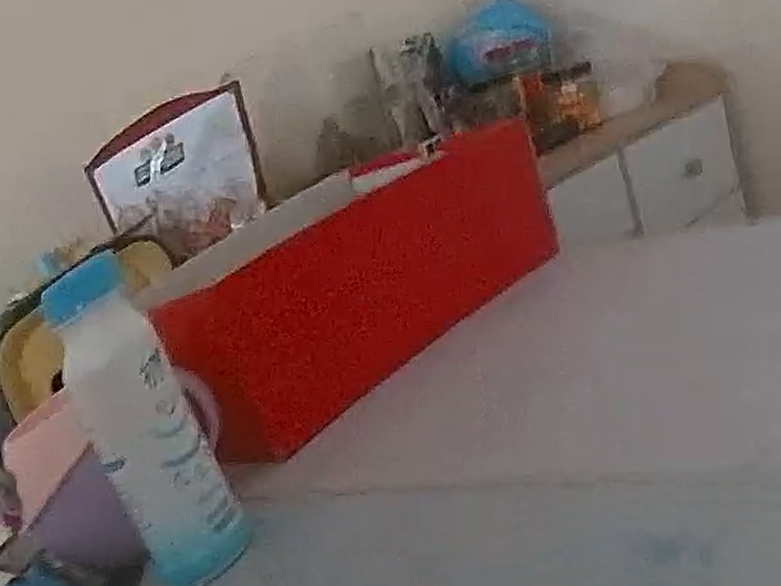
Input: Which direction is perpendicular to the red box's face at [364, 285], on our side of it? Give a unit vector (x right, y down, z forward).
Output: (0.63, -0.05, -0.77)
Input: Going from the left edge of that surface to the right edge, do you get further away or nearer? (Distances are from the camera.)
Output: Further away.
